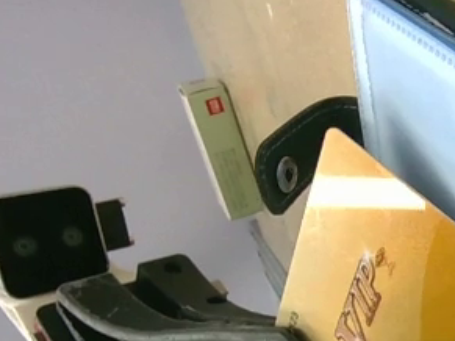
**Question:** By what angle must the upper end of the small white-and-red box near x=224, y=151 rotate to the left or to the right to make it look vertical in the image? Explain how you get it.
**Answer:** Ends: upper x=200, y=80; lower x=246, y=218
Result: turn it right by 18°

